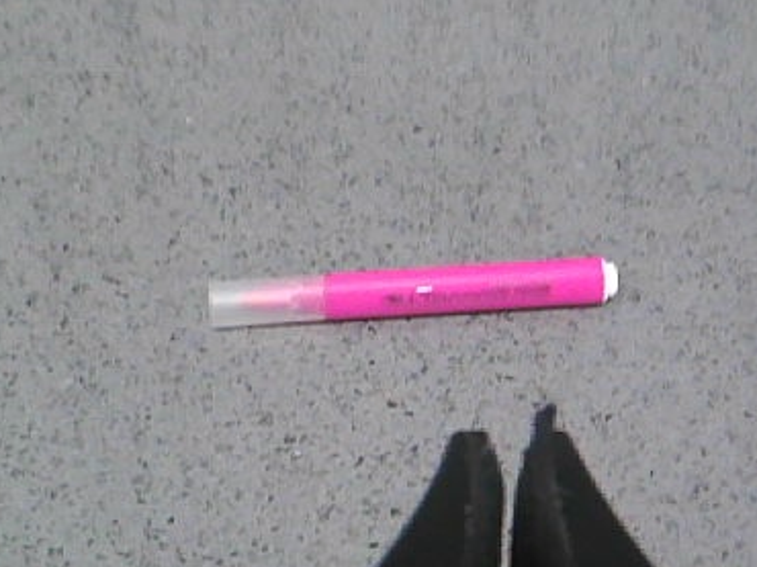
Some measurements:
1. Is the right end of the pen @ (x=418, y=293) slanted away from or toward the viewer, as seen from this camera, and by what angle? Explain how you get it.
Ends: right (x=617, y=281); left (x=209, y=305)
Axis, left to right (right, down, forward): x=1.00, y=-0.05, z=0.05
Result: away by 5 degrees
